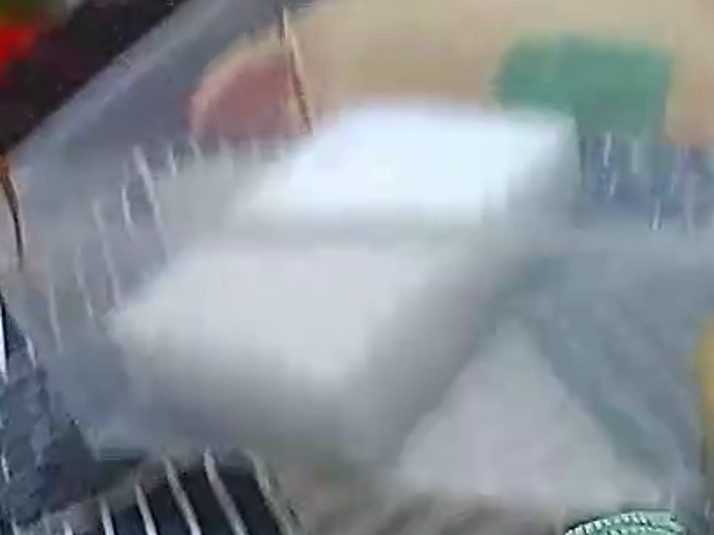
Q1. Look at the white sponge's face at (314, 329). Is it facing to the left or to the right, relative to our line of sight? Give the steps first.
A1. Normal (right, down, forward): (-0.39, 0.64, -0.67)
Result: left

